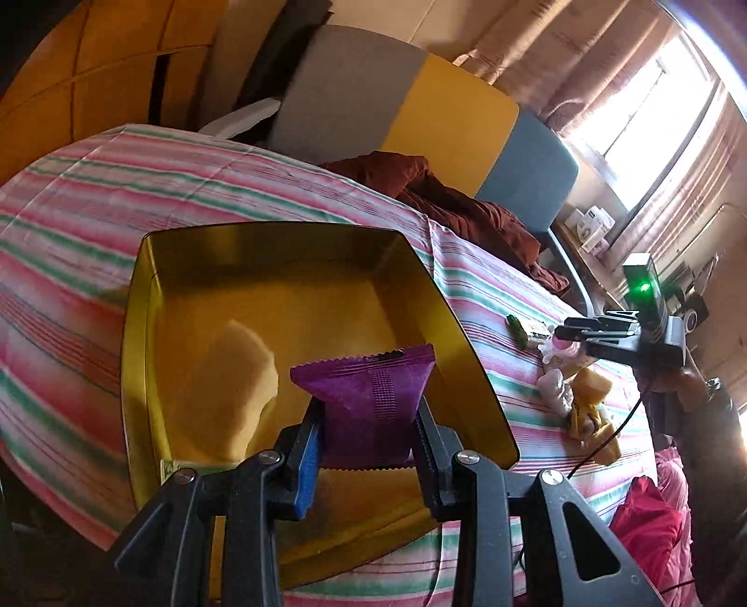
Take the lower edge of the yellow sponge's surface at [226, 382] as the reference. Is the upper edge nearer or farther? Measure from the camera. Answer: farther
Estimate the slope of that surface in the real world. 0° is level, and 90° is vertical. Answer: 13 deg
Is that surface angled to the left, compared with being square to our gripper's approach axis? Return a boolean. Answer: false
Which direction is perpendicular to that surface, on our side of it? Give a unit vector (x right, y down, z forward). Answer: [0.34, -0.43, -0.83]
